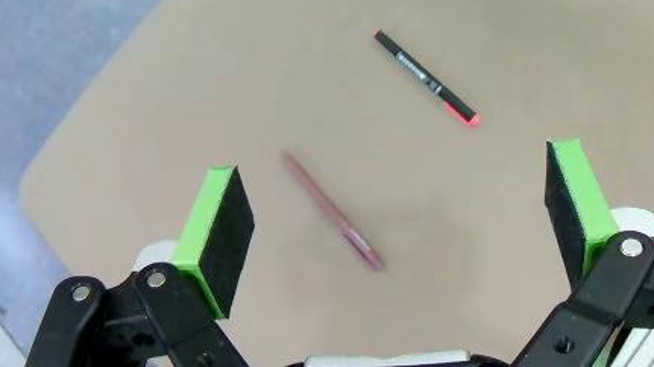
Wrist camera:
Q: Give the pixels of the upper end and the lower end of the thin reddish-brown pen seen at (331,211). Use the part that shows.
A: (283,153) and (381,269)
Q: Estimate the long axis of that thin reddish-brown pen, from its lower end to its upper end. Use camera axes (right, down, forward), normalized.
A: [-0.63, -0.76, 0.18]
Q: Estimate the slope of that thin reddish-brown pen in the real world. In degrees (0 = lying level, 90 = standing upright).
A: 1°.
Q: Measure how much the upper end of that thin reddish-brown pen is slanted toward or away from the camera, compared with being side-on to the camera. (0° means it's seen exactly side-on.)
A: 8° away from the camera.
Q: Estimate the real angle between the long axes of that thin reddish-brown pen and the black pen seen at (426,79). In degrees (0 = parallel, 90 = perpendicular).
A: 4°.
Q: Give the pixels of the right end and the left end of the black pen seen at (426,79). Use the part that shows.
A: (478,125) and (375,32)
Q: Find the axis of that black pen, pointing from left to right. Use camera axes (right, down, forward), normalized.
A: [0.68, 0.71, -0.17]
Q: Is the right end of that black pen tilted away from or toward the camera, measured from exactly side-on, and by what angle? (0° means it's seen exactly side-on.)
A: 10° toward the camera.
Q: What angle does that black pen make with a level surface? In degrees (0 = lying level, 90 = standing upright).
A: 0°.
